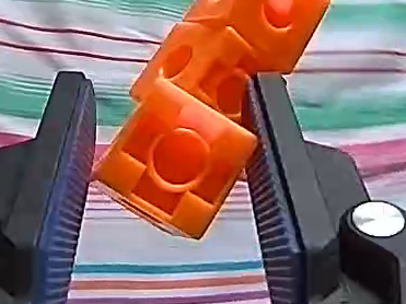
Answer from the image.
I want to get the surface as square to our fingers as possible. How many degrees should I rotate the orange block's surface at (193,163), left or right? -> 0°
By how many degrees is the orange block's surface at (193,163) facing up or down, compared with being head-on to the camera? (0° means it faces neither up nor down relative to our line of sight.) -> 7° down
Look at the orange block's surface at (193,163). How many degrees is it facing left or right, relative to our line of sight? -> 3° right
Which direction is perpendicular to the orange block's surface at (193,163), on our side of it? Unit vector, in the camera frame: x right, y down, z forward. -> [0.06, 0.10, -0.99]
